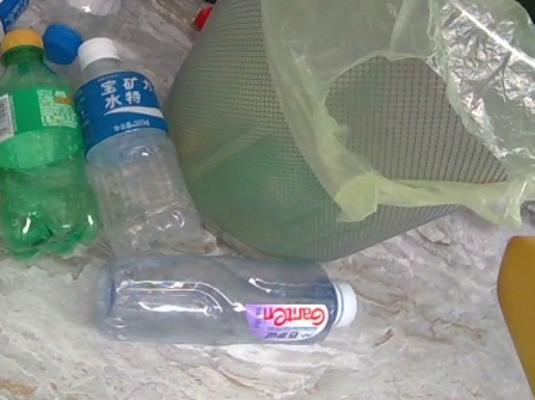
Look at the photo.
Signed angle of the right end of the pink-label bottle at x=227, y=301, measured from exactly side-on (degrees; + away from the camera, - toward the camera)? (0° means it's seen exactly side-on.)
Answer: 24
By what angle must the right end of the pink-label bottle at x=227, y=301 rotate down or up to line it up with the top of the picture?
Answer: Turn it 3 degrees up.
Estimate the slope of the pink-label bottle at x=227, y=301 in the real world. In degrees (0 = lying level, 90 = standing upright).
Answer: 3 degrees.
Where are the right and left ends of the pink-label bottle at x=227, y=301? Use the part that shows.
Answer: x=356, y=308 and x=99, y=294
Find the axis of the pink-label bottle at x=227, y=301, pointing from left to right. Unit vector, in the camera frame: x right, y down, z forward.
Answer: (0.90, 0.10, 0.43)
